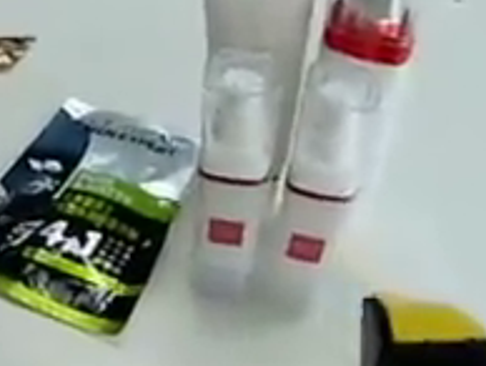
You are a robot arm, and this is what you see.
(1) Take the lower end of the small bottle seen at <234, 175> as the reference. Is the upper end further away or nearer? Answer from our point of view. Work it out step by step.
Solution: Ends: upper <242, 52>; lower <219, 296>
Axis, lower to upper (right, down, forward): [0.08, -0.79, -0.61]
Result: nearer
